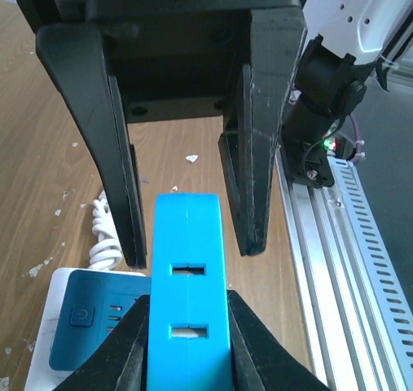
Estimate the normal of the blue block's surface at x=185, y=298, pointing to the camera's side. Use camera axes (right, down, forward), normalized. [0.08, -0.43, -0.90]
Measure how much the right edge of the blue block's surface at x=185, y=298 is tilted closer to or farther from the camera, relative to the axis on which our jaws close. 2° farther from the camera
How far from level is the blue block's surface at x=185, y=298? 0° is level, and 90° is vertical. 18°
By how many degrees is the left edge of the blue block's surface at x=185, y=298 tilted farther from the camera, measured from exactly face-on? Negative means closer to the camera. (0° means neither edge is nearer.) -1
